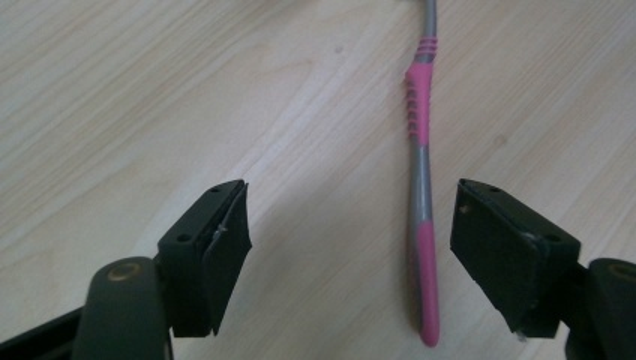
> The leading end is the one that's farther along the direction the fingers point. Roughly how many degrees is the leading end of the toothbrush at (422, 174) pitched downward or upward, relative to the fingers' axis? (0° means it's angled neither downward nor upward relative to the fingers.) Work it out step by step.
Ends: upper (417, 2); lower (425, 345)
Axis, lower to upper (right, down, forward): [0.02, -0.99, 0.14]
Fingers: [0.00, -0.30, 0.95]
Result: Up by 65°
